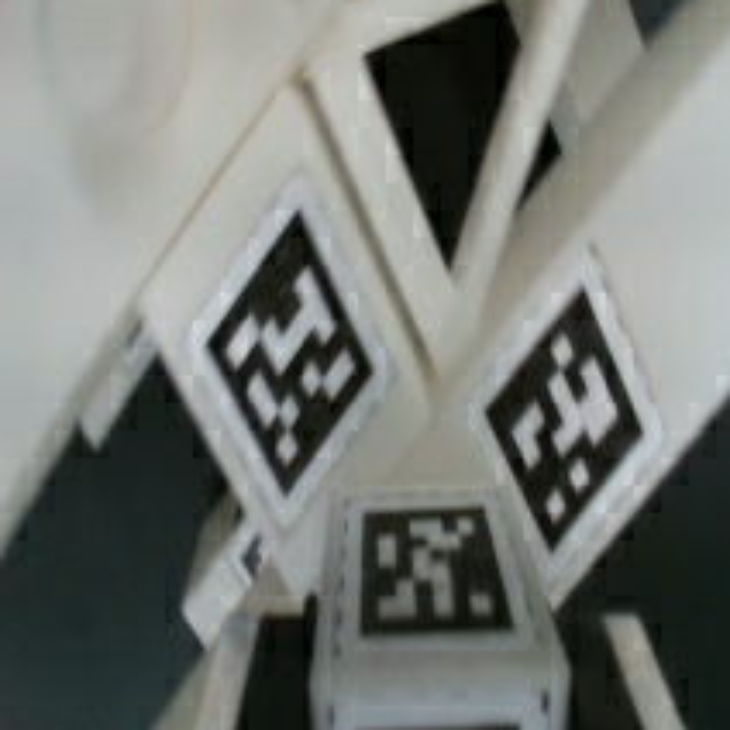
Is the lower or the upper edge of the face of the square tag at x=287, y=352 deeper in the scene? lower
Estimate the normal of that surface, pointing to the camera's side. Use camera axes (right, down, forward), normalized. (0.01, 0.26, -0.97)
